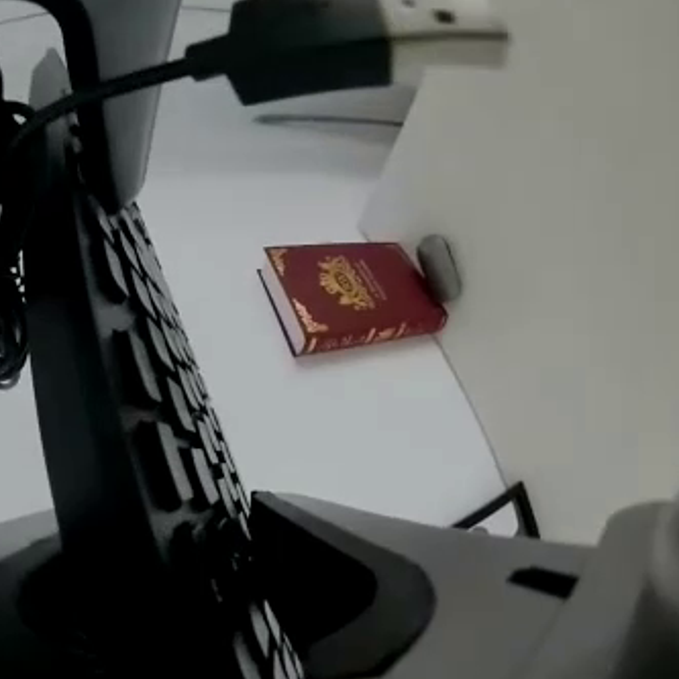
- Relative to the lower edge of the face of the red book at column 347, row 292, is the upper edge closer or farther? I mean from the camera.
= Farther.
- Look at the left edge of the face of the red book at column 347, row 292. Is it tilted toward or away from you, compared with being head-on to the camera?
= Toward me.
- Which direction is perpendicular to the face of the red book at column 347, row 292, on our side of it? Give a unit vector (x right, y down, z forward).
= x=0.38, y=-0.52, z=-0.77
